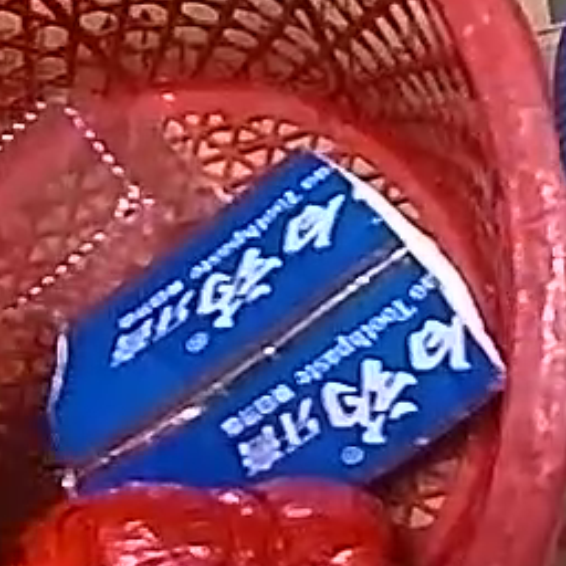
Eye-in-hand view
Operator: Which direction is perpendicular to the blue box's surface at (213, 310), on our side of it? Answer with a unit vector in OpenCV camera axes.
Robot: [-0.38, -0.25, -0.89]
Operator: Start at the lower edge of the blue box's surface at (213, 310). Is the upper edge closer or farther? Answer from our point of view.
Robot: farther
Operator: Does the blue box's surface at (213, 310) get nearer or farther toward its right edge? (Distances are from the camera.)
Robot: nearer
